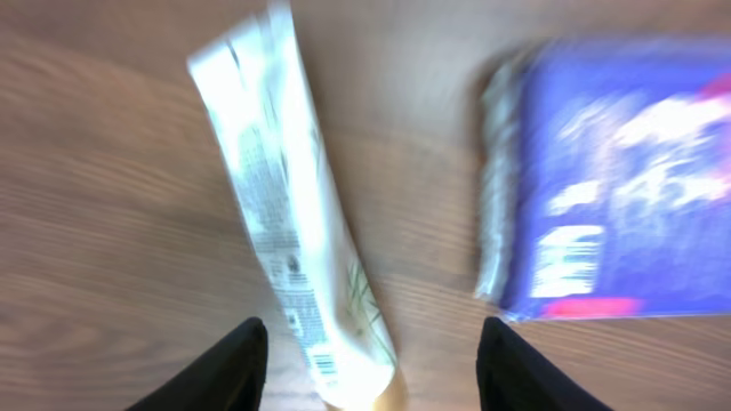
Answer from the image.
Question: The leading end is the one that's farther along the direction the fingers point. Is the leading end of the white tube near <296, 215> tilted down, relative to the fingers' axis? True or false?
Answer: False

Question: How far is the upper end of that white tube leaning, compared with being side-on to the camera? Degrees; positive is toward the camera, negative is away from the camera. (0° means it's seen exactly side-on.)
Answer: 7

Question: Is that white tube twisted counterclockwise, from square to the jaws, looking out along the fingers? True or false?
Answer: True

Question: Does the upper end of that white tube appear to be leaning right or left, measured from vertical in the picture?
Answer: Left

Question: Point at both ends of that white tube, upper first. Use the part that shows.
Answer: <223, 17> and <366, 404>

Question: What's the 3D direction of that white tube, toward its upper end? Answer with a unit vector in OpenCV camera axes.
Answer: x=-0.32, y=-0.94, z=-0.13

